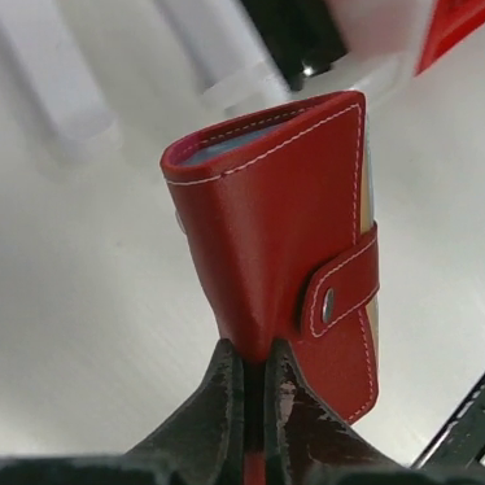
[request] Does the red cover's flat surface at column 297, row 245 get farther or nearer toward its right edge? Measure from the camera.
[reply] farther
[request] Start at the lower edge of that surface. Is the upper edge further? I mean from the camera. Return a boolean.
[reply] false
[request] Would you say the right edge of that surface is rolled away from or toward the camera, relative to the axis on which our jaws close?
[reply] away from the camera
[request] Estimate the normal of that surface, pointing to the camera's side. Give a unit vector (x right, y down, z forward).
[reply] [0.75, 0.19, -0.63]
